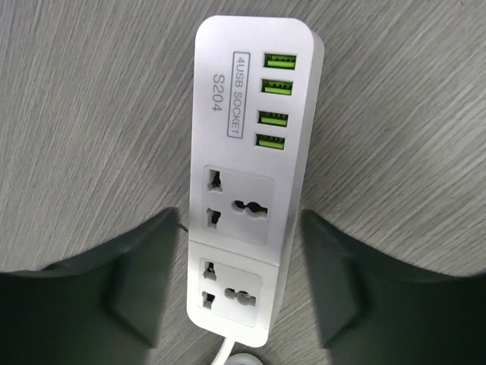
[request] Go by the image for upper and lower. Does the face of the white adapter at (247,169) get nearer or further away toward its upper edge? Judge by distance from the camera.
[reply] nearer
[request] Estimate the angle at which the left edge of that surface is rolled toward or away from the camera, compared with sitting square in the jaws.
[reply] away from the camera by 19 degrees
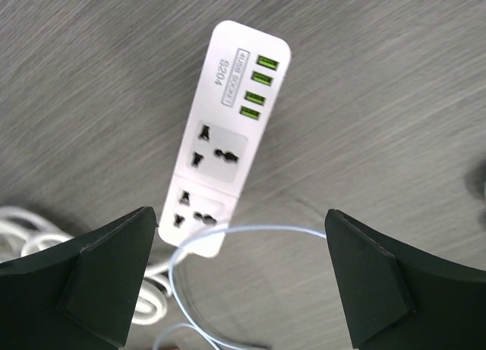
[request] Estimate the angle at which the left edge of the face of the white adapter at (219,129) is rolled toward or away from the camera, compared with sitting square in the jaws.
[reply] away from the camera by 7 degrees
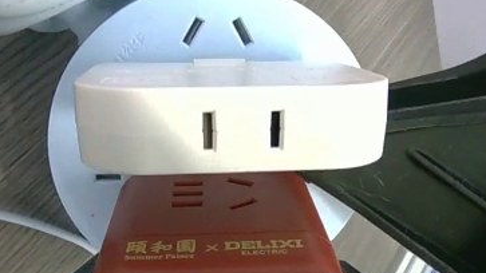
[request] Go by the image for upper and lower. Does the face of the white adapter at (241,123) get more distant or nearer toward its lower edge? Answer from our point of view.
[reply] more distant
